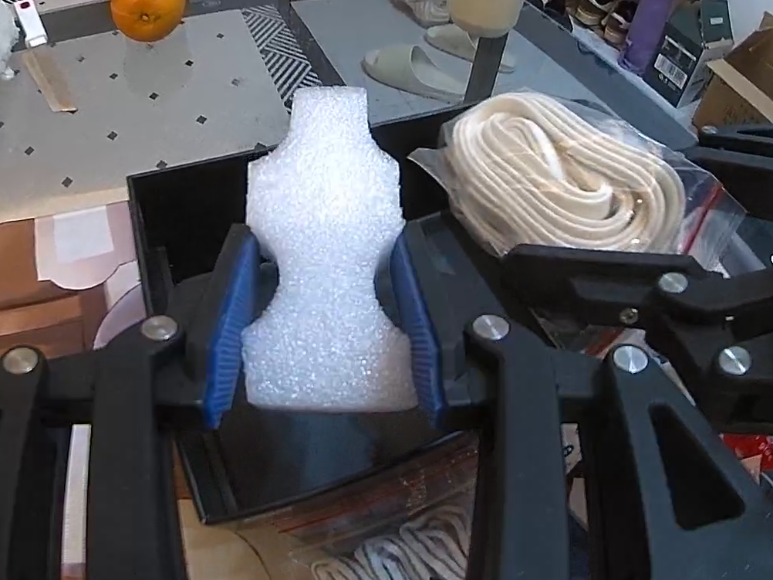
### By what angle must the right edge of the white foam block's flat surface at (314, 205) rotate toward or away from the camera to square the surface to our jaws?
turn it toward the camera by 1 deg

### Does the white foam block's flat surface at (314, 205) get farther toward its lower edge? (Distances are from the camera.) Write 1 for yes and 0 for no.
0

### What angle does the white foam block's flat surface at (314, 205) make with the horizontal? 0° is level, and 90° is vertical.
12 deg

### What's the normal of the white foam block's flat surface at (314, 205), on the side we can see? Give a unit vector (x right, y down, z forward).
(0.15, -0.34, -0.93)

